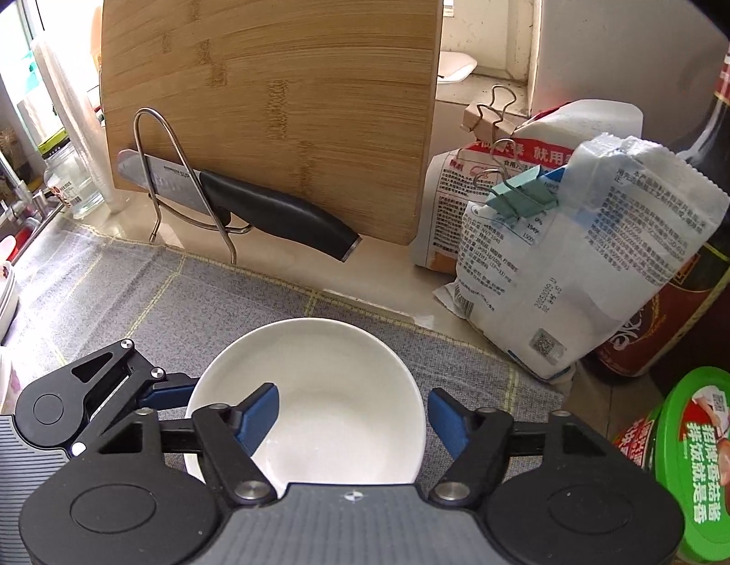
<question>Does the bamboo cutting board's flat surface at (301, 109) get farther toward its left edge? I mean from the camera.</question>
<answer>Yes</answer>
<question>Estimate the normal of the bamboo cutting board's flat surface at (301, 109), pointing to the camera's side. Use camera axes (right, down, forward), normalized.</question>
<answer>[-0.41, 0.46, -0.79]</answer>
